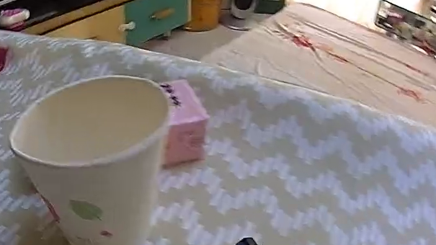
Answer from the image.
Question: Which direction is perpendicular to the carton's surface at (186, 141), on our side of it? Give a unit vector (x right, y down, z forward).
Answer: x=0.39, y=0.55, z=-0.74

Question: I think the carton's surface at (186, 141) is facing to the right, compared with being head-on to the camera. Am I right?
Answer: yes

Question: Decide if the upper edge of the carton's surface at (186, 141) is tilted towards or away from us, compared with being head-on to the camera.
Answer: towards

